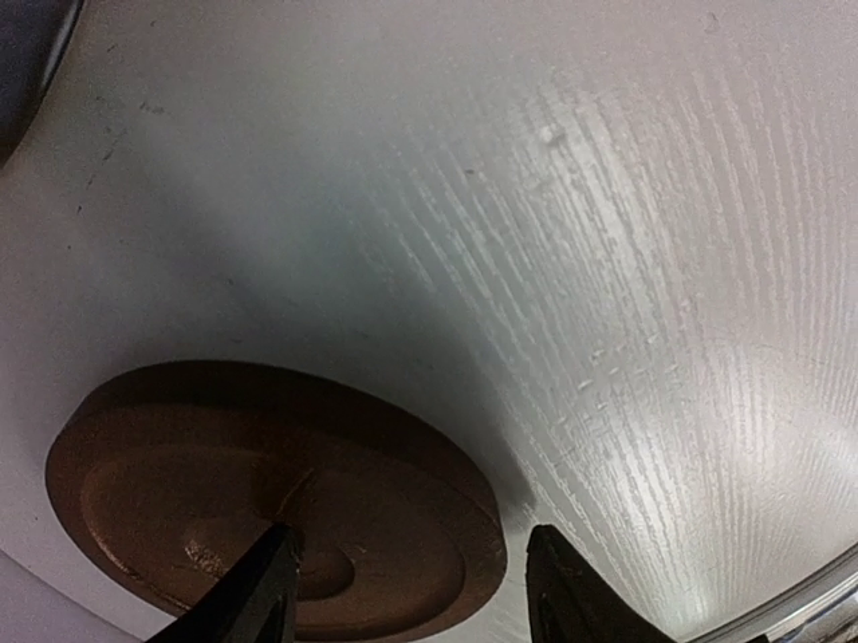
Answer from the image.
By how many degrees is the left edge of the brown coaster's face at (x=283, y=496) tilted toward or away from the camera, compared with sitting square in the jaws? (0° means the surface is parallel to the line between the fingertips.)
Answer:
Toward by 2 degrees.
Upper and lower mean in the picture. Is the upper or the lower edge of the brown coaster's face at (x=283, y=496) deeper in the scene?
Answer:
Lower.
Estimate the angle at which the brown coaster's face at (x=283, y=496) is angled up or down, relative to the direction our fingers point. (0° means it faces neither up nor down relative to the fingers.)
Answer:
Down by 5 degrees.
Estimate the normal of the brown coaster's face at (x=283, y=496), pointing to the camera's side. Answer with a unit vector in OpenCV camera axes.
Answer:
[0.06, 0.52, -0.85]
